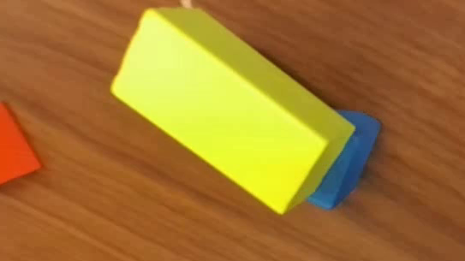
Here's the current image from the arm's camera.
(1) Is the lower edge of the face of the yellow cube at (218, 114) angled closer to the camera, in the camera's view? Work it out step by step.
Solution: Normal (right, down, forward): x=-0.45, y=0.20, z=-0.87
Result: no
